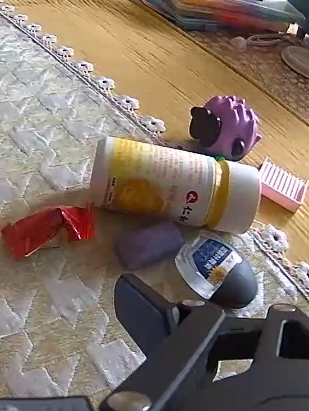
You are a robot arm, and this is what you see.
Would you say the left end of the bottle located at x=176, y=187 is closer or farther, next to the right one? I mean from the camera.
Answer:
Closer
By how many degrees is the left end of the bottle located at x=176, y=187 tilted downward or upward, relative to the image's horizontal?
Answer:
11° up
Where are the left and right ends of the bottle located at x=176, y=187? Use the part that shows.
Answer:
x=92, y=171 and x=259, y=203
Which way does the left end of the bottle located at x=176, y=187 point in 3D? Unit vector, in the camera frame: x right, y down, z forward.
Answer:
x=-0.97, y=-0.18, z=-0.14
